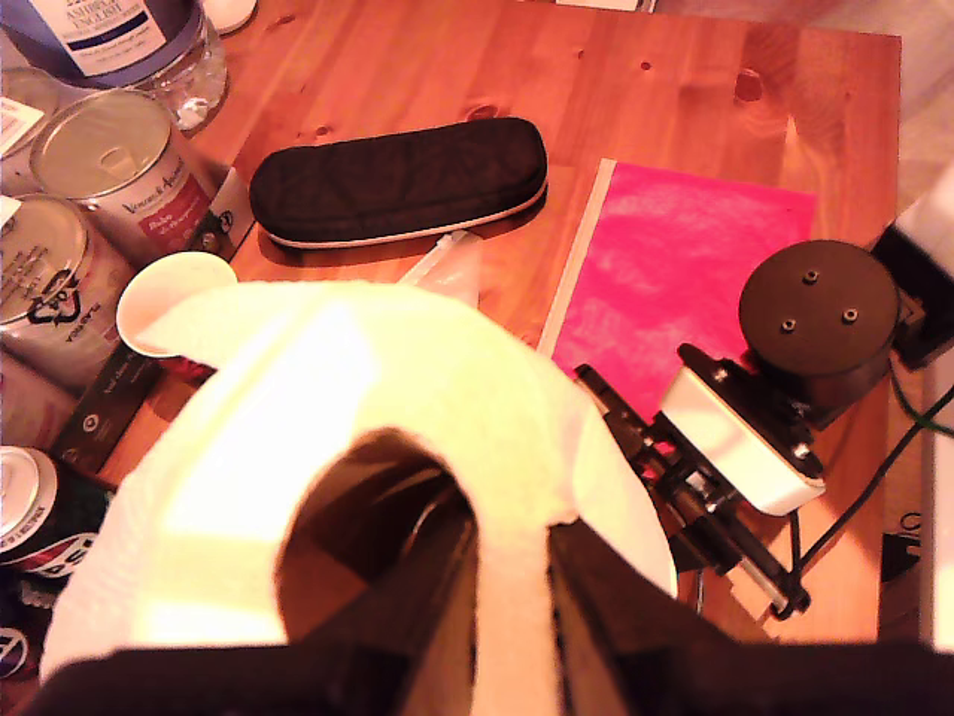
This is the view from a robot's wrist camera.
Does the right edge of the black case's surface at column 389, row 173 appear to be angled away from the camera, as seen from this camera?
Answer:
nope
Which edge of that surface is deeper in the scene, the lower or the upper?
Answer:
the upper edge
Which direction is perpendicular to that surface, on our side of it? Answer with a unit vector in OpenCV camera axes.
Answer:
[-0.09, -0.40, -0.91]
